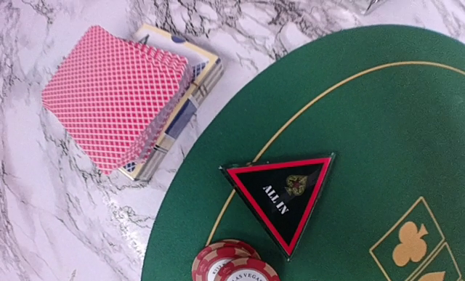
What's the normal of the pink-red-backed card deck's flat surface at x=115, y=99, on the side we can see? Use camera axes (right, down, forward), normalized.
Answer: [-0.08, -0.19, -0.98]
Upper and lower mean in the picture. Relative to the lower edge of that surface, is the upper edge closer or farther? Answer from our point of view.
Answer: farther
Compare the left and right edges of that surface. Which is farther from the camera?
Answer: left
